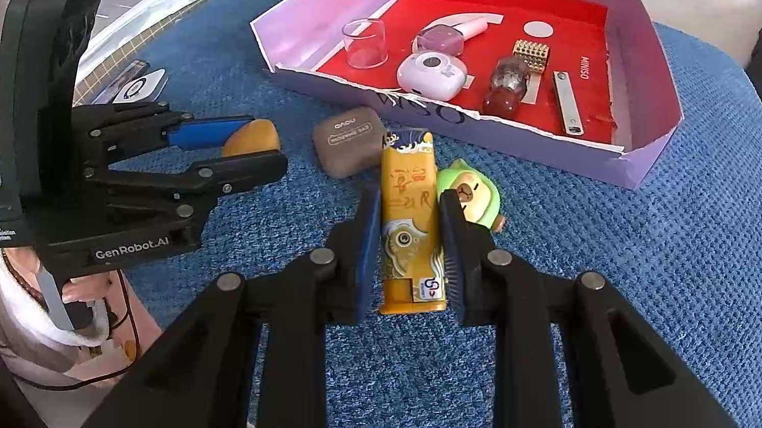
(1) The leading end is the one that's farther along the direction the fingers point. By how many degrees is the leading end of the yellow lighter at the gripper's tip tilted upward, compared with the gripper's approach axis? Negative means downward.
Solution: 44
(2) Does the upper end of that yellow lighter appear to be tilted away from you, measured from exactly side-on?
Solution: yep
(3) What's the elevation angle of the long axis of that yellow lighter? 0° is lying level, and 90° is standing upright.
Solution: 13 degrees
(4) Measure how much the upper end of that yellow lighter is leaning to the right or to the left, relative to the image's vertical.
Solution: to the left by 3 degrees
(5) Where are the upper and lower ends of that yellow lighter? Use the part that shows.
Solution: (407, 128) and (416, 314)
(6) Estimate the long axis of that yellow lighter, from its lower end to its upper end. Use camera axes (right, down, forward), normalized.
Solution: [-0.01, -0.97, 0.24]
